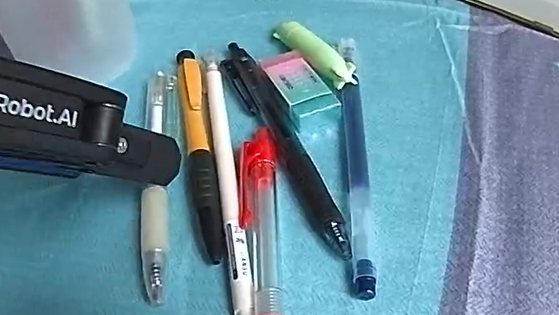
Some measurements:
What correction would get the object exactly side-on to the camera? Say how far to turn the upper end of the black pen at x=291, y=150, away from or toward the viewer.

Turn it 46 degrees toward the viewer.

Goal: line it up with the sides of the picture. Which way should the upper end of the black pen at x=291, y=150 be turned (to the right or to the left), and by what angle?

Turn it 29 degrees right.

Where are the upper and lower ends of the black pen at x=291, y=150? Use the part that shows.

x=231, y=43 and x=348, y=259

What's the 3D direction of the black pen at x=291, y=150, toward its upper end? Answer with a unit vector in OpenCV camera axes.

x=-0.33, y=-0.66, z=0.67

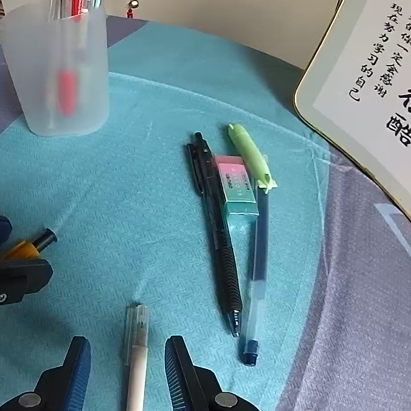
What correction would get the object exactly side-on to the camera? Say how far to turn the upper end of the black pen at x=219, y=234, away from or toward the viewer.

Turn it 32 degrees toward the viewer.

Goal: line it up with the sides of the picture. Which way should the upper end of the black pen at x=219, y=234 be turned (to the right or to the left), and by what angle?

Turn it 11 degrees right.

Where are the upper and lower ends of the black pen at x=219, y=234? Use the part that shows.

x=195, y=133 and x=235, y=337

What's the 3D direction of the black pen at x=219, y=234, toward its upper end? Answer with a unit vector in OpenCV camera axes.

x=-0.16, y=-0.82, z=0.56

